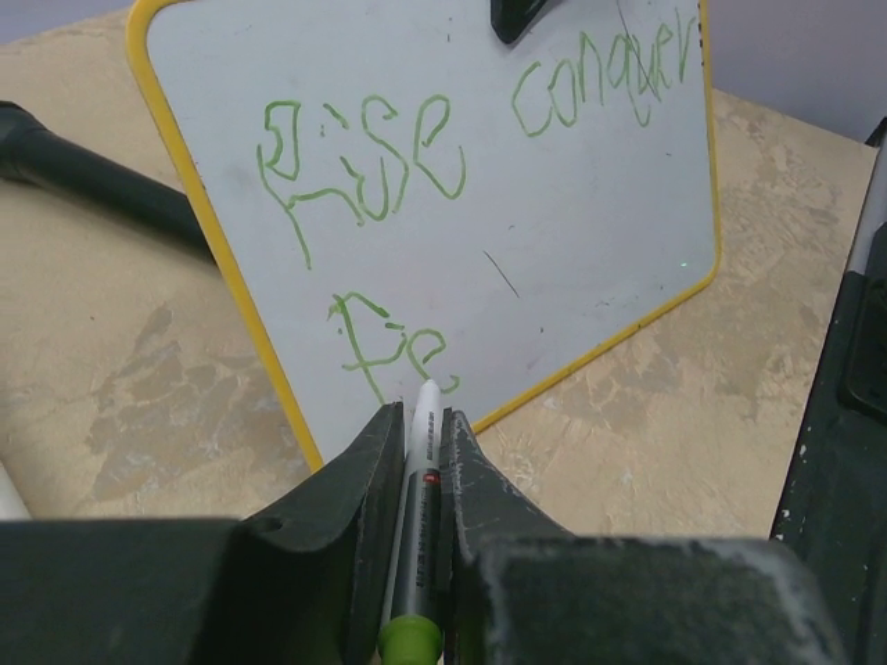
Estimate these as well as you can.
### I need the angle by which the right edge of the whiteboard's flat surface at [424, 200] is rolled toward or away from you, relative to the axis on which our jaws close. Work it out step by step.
Normal (right, down, forward): (0.53, 0.18, -0.83)
Line between the fingertips: (1.00, 0.00, 0.00)
Result: 32° away from me

